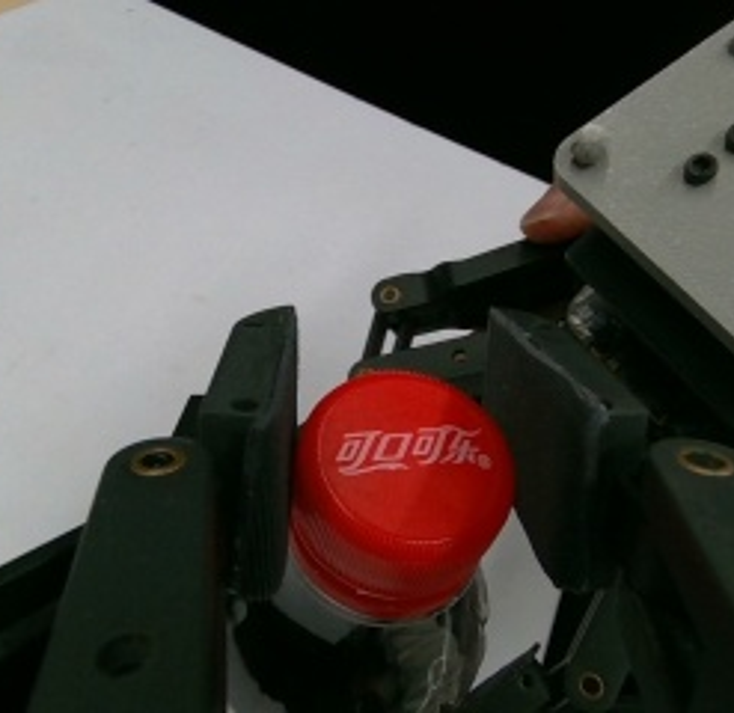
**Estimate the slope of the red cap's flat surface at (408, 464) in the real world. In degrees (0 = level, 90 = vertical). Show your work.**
Normal (right, down, forward): [0.14, -0.63, -0.77]
Up: [0.25, -0.59, -0.77]
Result: 7 deg.

